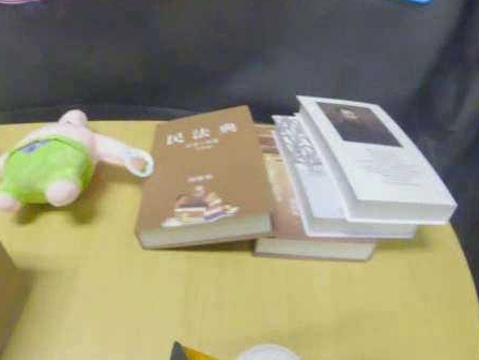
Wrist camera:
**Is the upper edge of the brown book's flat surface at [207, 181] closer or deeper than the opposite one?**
deeper

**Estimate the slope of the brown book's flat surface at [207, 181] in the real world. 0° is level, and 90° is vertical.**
15 degrees

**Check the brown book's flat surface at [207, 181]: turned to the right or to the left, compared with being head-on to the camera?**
to the left

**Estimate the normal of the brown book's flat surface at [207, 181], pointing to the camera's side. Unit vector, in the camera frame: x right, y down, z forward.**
(-0.17, -0.75, -0.64)

